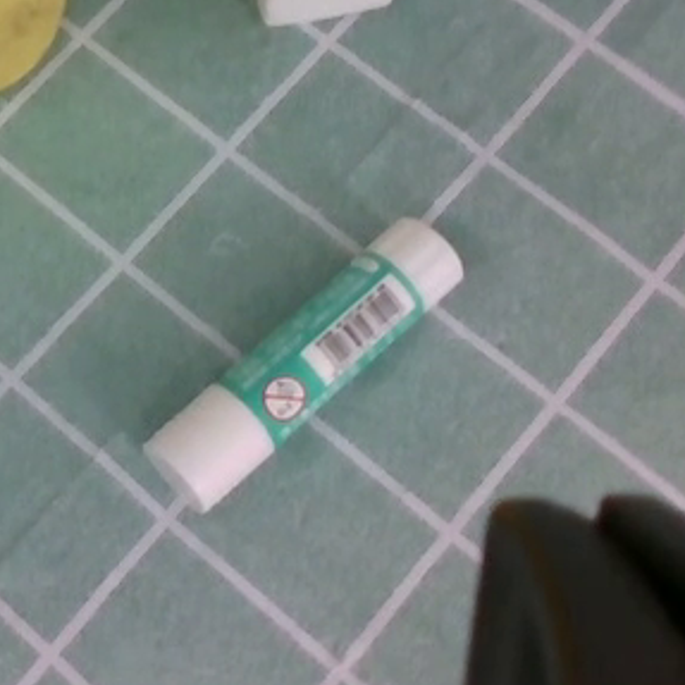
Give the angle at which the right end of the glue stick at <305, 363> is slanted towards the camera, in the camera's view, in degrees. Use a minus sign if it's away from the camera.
-18
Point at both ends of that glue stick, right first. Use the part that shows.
<444, 238> and <171, 485>
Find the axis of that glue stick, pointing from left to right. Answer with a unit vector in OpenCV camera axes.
x=0.69, y=-0.64, z=0.34
